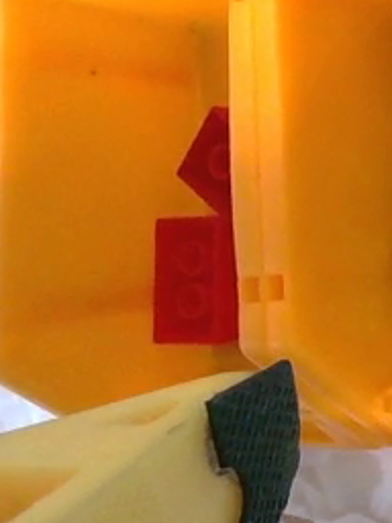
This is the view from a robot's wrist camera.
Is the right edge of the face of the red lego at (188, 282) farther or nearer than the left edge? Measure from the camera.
Nearer.
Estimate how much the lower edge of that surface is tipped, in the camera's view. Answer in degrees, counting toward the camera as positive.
-2
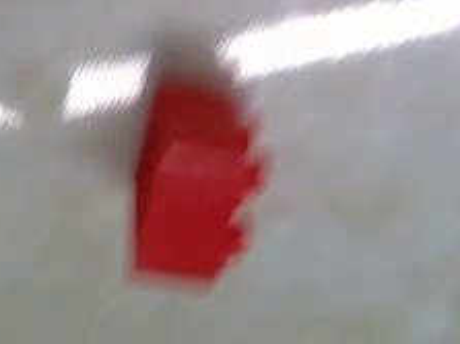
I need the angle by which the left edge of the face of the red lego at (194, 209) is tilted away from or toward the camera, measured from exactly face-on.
Toward by 5°.
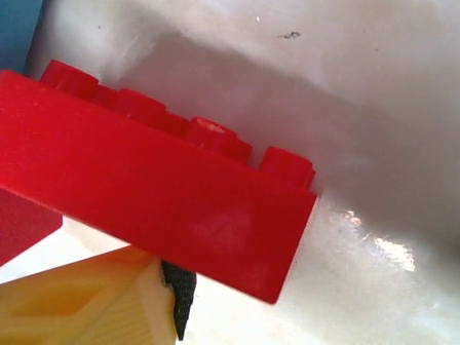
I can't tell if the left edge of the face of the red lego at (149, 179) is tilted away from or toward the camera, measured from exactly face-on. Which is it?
Away.
